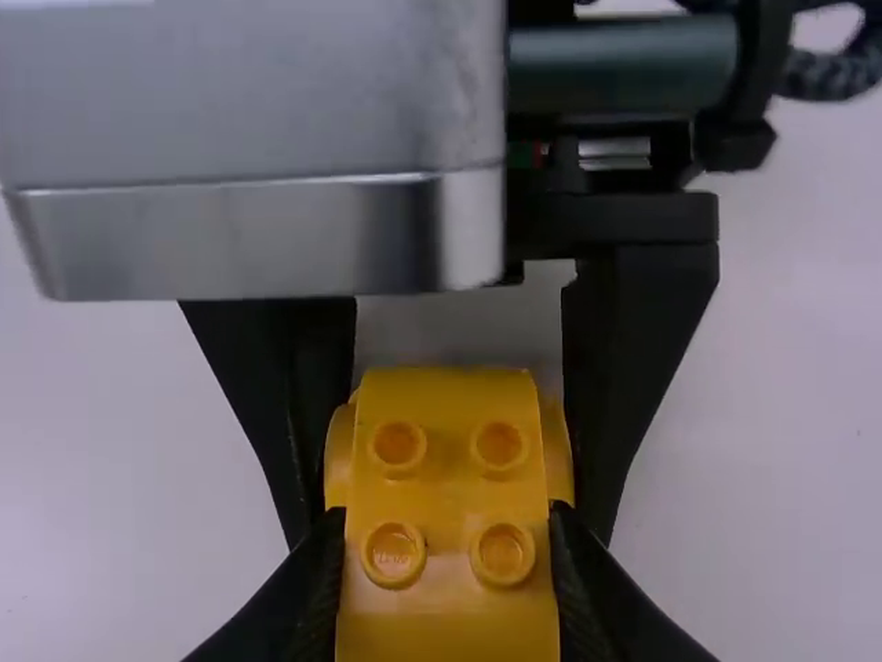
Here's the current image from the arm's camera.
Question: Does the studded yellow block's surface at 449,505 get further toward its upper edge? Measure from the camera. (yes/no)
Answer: Yes

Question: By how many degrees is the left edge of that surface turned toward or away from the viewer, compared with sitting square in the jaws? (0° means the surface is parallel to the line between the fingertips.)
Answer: 1° toward

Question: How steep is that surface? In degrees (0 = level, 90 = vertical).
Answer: 4°

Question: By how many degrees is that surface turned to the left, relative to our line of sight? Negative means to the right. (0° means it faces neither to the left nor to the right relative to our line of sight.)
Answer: -1

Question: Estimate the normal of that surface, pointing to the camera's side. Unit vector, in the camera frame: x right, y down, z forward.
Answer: x=0.00, y=-0.51, z=-0.86

